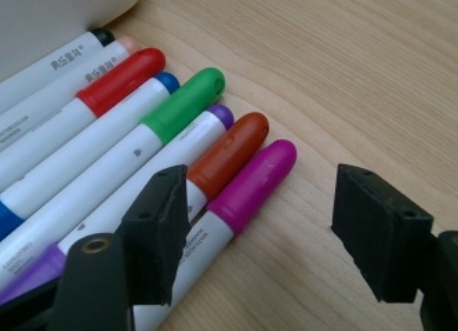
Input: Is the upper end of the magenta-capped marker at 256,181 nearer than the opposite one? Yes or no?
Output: No.
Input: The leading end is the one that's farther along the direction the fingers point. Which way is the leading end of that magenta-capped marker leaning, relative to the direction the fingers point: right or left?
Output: Right.
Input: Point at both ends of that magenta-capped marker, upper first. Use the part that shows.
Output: 291,142 and 220,220
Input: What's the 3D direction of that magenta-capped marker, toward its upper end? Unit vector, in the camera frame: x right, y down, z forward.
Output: x=0.66, y=-0.67, z=0.34
